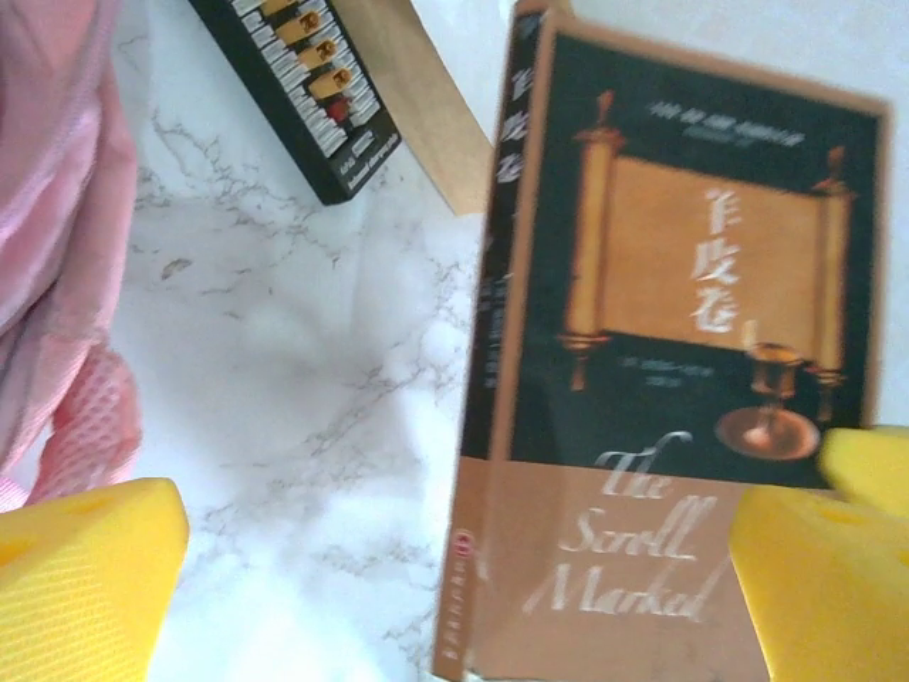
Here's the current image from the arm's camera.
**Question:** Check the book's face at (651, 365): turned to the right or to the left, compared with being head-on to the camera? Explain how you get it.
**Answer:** Normal (right, down, forward): [0.25, -0.07, -0.97]
Result: To the right

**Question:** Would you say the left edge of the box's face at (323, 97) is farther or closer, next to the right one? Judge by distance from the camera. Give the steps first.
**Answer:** Normal (right, down, forward): [0.81, 0.00, -0.58]
Result: Closer

